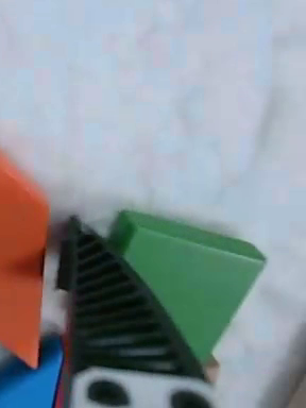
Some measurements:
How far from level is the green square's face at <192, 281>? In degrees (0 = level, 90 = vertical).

1 degree

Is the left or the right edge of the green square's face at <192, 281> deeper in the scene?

right

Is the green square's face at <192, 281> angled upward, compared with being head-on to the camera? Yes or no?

no

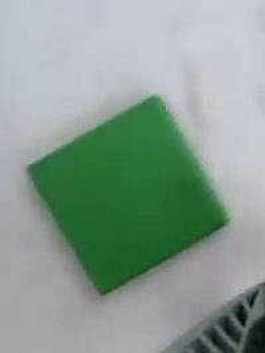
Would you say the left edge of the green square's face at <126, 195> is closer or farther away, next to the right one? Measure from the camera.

farther away

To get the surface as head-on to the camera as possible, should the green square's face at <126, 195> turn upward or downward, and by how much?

turn it up by 6 degrees

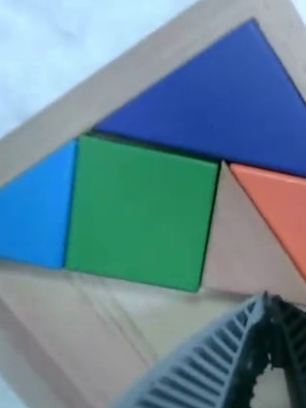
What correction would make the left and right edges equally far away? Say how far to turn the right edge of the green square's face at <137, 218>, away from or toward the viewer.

turn it away from the viewer by 18 degrees

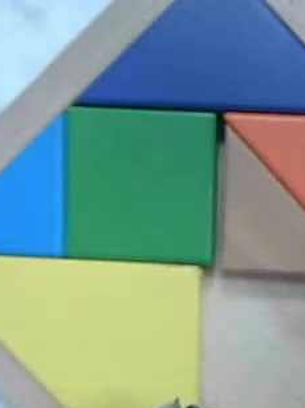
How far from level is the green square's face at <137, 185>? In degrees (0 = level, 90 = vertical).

2 degrees

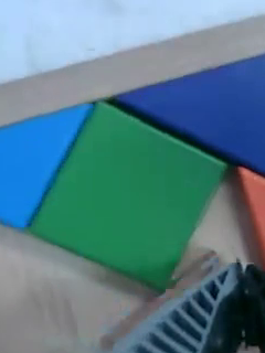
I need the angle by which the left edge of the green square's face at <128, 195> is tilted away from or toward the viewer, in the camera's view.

away by 6 degrees

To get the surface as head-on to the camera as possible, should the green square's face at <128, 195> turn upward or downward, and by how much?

0 degrees

